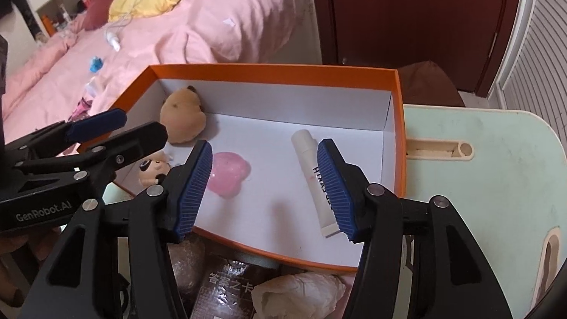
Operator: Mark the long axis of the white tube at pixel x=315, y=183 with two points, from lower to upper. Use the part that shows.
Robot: x=330, y=235 and x=299, y=130
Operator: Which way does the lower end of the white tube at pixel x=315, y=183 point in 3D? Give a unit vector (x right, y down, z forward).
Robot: x=0.21, y=0.87, z=-0.43
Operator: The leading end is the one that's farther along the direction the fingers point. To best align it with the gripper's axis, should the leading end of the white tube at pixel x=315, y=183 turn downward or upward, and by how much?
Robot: Turn it 29° down
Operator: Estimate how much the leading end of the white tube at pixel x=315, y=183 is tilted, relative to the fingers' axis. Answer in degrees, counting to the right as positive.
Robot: -11
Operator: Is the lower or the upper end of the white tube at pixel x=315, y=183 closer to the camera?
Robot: Lower
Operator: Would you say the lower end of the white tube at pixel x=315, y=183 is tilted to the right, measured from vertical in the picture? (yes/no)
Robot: Yes
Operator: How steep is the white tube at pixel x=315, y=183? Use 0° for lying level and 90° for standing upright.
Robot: 6°
